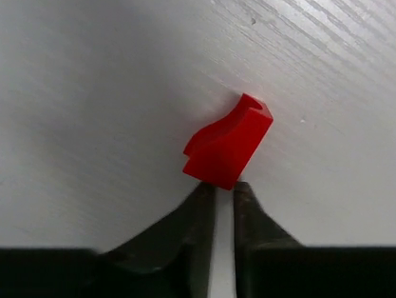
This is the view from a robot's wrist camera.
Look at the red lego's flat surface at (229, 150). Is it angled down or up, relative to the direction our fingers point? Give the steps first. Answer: Normal (right, down, forward): [0.01, 0.43, -0.90]
Fingers: [0.07, -0.78, 0.63]
Result: Up
